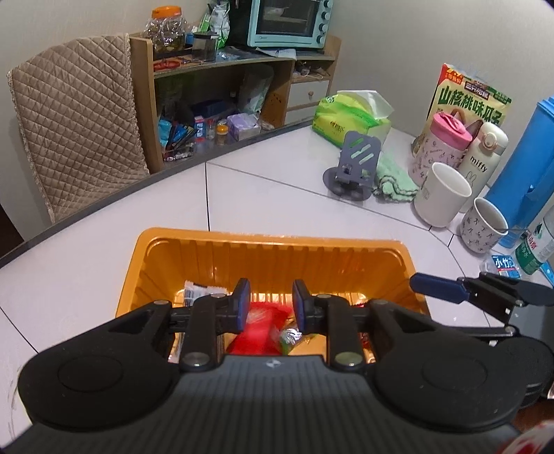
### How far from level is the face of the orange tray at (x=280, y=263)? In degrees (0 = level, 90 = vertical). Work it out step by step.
Normal (right, down, forward): (0.08, 0.57, -0.82)
Up: (0.14, -0.66, -0.74)
Result: 76°.

